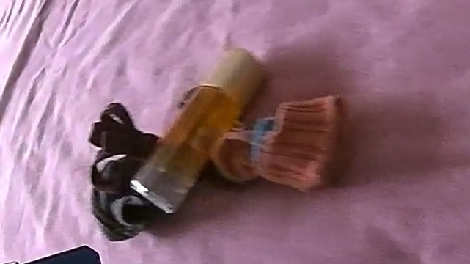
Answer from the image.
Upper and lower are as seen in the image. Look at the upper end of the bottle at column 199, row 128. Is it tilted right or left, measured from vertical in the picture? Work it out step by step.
Ends: upper column 251, row 55; lower column 150, row 203
Result: right
